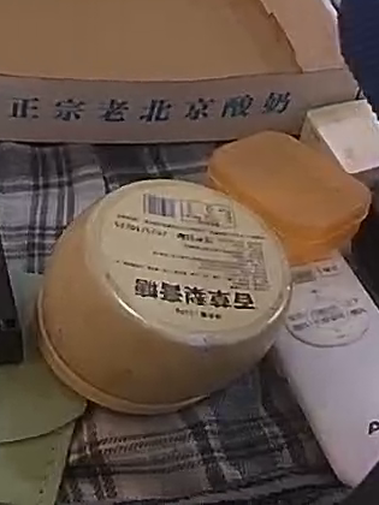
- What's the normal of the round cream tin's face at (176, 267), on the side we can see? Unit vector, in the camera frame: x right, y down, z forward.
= (0.37, -0.58, -0.72)
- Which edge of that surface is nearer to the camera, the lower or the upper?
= the lower edge
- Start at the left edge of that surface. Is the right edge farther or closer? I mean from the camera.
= farther
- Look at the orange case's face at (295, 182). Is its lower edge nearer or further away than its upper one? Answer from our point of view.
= nearer
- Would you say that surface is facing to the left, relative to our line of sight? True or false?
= false
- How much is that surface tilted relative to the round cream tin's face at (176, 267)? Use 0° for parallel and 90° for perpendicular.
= 14 degrees
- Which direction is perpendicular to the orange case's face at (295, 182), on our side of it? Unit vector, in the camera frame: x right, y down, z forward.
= (0.15, -0.67, -0.73)
